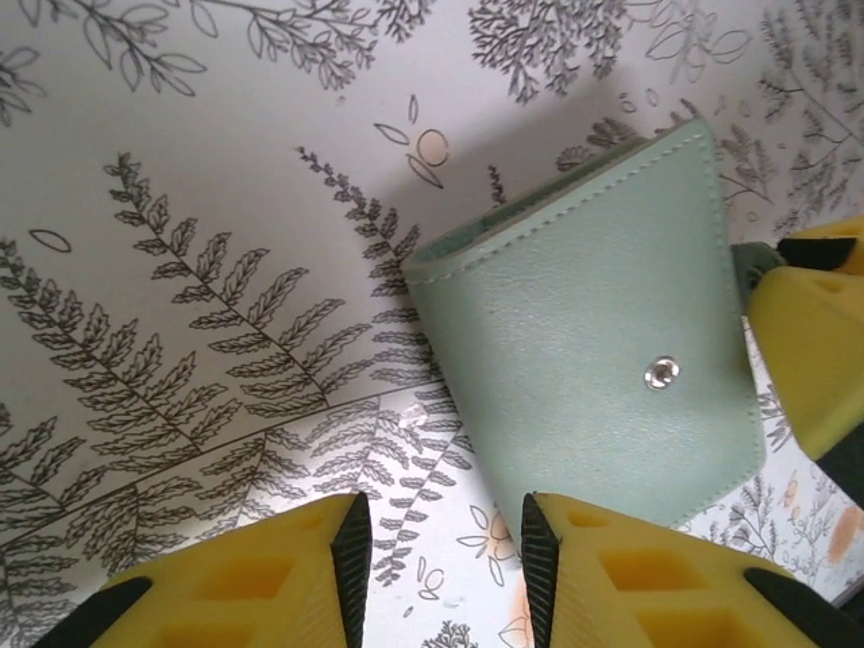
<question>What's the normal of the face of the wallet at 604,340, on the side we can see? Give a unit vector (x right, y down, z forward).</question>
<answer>[0.32, 0.29, -0.90]</answer>
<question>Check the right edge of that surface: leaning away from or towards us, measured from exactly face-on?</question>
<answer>away</answer>
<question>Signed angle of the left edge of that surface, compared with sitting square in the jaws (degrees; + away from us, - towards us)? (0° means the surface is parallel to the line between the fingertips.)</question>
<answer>-20</answer>
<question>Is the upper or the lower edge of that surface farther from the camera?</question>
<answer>lower</answer>
